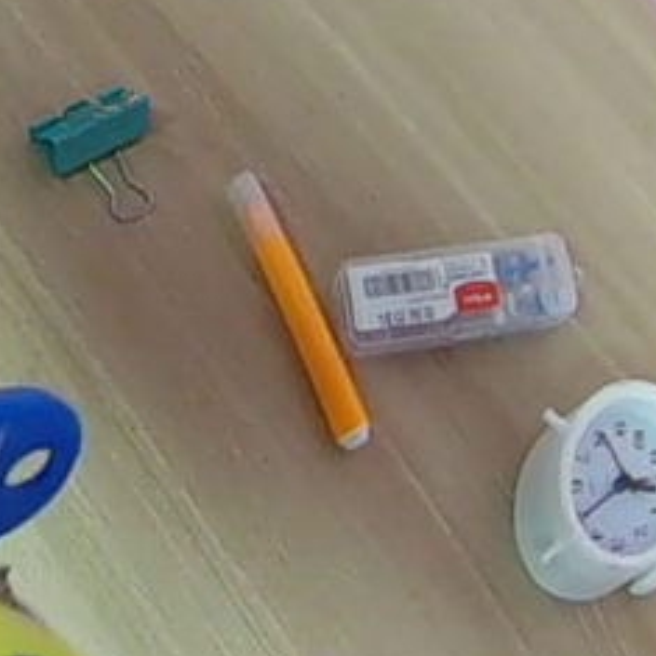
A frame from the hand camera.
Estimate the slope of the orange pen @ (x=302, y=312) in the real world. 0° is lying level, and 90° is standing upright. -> 1°
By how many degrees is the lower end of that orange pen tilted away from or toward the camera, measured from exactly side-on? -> Toward the camera by 17°
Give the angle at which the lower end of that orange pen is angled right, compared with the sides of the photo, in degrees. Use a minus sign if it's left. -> 24
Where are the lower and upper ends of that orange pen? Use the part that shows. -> (x=358, y=448) and (x=239, y=175)
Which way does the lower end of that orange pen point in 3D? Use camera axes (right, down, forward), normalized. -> (0.44, 0.86, -0.26)
